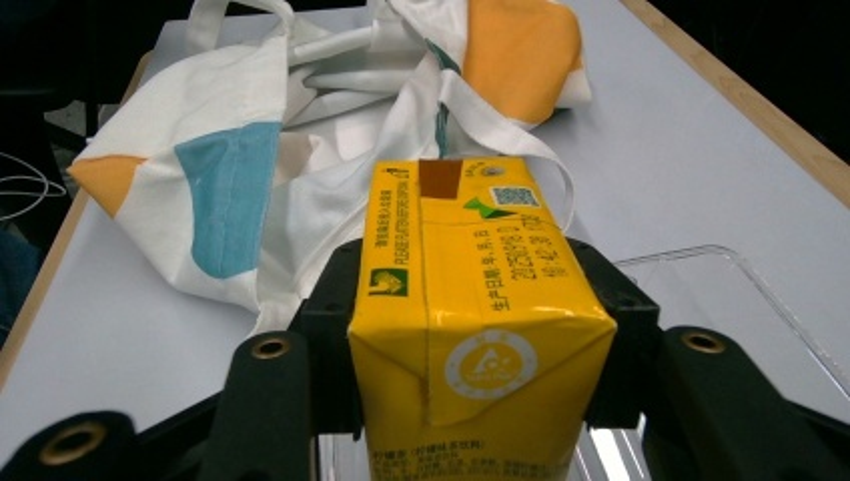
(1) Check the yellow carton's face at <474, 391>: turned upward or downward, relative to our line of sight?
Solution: downward
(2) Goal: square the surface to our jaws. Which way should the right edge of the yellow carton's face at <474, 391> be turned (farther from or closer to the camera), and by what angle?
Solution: turn it closer to the camera by 2°
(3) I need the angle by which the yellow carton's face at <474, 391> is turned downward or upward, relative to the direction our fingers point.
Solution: downward by 11°
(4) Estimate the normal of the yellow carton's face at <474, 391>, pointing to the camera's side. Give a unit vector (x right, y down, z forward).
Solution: (0.05, 0.47, -0.88)
